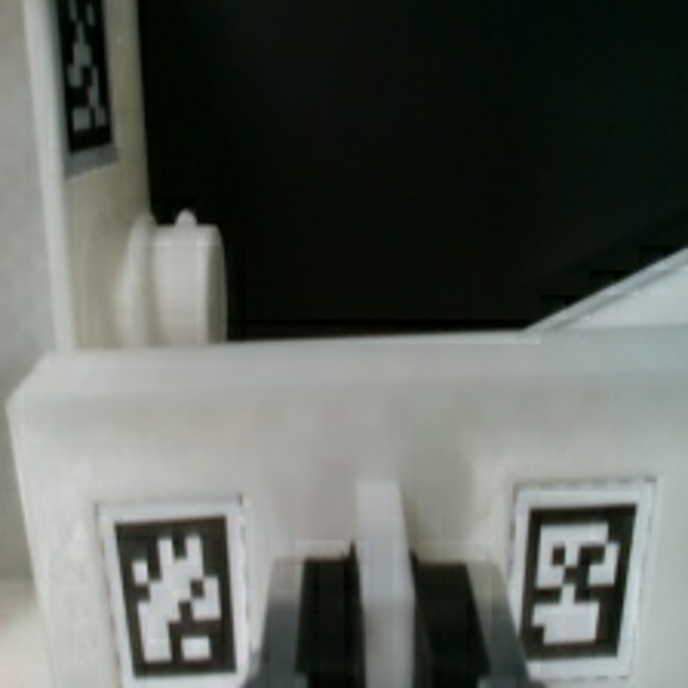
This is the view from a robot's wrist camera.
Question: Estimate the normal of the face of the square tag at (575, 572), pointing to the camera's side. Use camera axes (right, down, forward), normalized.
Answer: [0.02, 0.27, -0.96]

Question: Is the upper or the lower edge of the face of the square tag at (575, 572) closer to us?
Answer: Upper.

